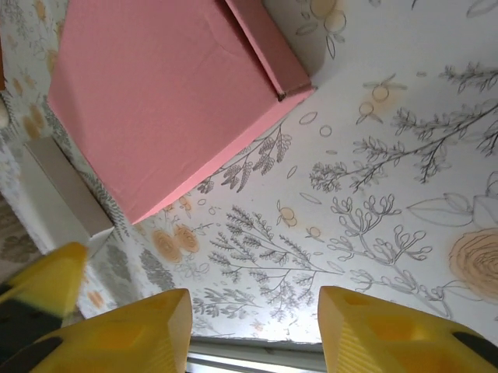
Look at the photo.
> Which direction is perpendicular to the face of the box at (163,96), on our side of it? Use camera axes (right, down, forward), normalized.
[-0.58, 0.40, -0.71]
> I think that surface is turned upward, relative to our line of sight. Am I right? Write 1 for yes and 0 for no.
0
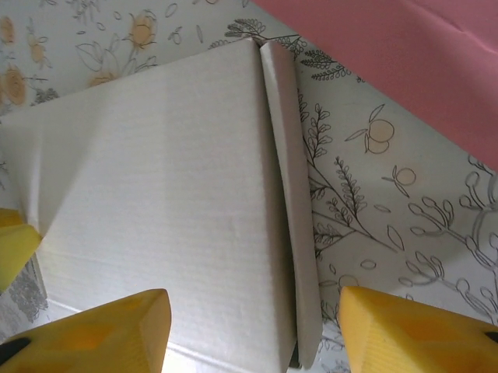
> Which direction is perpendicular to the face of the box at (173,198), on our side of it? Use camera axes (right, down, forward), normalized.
[-0.51, 0.16, -0.84]
